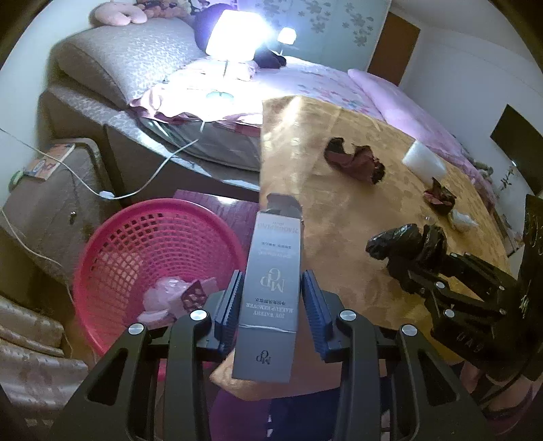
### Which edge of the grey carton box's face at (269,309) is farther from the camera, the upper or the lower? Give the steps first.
Normal (right, down, forward): [0.09, -0.54, -0.84]
Result: Upper.

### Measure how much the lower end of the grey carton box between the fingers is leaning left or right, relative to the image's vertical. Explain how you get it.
Ends: lower (259,382); upper (285,195)
Result: Left by 8 degrees.

